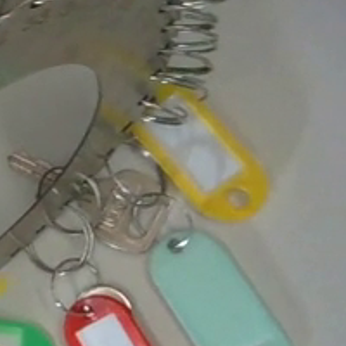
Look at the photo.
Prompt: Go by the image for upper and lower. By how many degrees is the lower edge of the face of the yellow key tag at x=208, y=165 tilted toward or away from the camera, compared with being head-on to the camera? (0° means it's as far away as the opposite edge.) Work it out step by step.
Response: Normal (right, down, forward): (0.03, -0.12, -0.99)
Result: toward by 7 degrees

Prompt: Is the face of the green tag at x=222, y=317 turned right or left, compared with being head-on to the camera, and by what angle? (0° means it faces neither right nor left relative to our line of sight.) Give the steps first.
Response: Normal (right, down, forward): (0.04, -0.17, -0.98)
Result: right by 6 degrees

